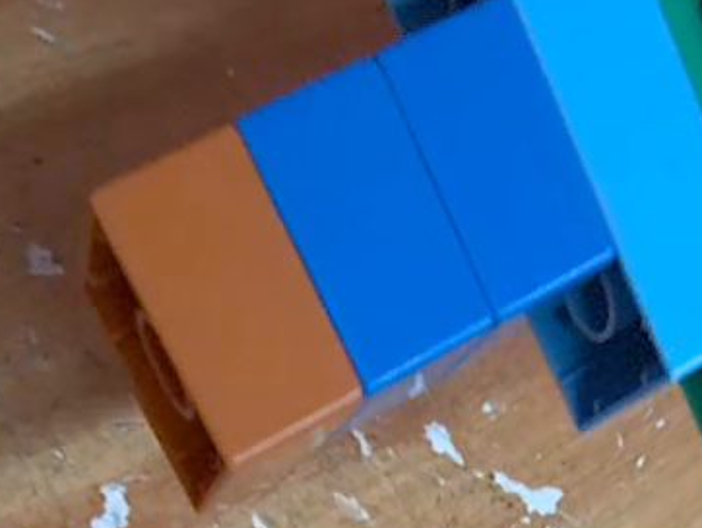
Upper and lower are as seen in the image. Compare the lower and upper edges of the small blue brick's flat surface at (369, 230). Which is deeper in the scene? the upper edge
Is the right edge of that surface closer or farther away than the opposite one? farther away
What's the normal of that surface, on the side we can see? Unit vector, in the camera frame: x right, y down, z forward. (0.13, -0.35, -0.93)
